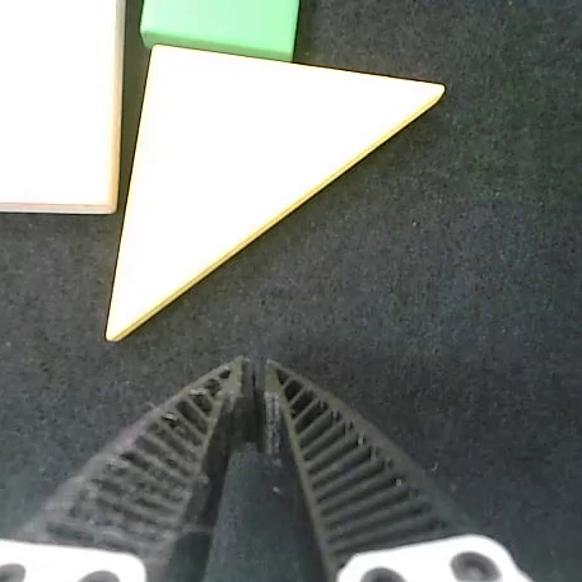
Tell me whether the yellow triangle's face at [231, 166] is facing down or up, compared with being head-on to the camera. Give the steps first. Normal (right, down, forward): (0.04, -0.12, -0.99)
Result: Up
